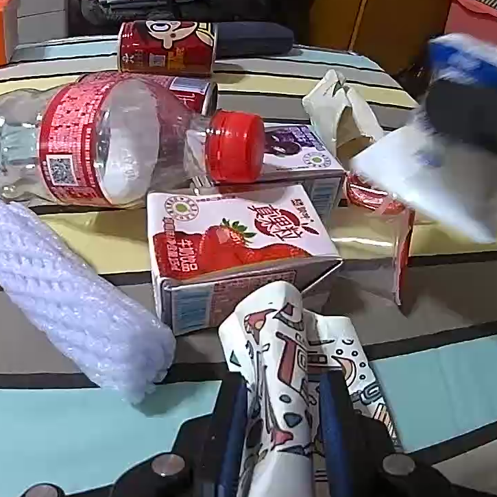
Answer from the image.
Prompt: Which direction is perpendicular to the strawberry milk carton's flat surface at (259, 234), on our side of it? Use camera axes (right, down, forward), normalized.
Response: [0.05, -0.72, -0.69]

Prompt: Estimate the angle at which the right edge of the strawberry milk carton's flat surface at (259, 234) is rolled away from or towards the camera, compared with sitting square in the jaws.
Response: 5 deg away

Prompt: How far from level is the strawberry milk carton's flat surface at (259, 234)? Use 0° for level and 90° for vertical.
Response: 5 deg

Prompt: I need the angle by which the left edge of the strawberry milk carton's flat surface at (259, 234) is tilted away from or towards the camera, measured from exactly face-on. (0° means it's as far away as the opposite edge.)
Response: 6 deg towards

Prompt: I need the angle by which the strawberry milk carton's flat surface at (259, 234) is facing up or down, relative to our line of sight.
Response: 48 deg up

